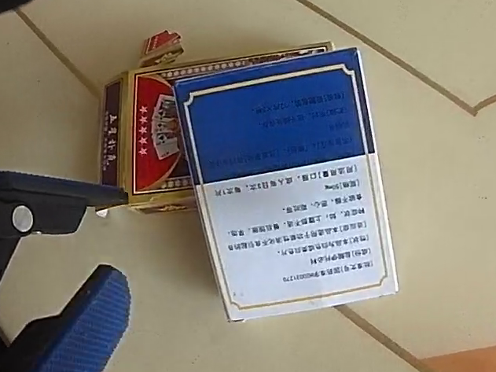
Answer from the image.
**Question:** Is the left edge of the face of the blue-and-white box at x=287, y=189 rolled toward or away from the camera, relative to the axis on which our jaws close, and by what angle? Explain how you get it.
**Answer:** Normal (right, down, forward): (-0.11, 0.21, -0.97)
Line between the fingertips: (0.99, 0.01, -0.14)
Result: Toward by 2 deg.

